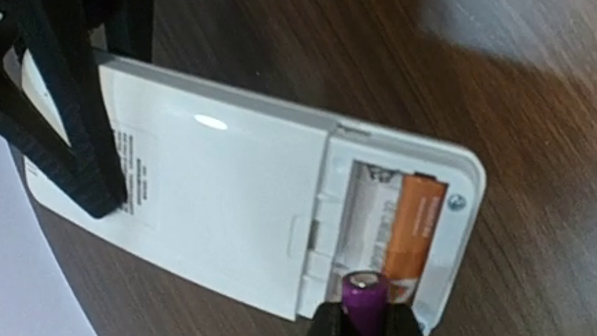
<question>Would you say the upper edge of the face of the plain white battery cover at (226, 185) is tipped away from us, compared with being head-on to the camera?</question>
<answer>No</answer>
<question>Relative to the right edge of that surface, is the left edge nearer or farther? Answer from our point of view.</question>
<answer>Farther</answer>
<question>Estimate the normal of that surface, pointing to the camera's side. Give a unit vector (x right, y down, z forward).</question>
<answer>x=-0.31, y=0.32, z=-0.90</answer>
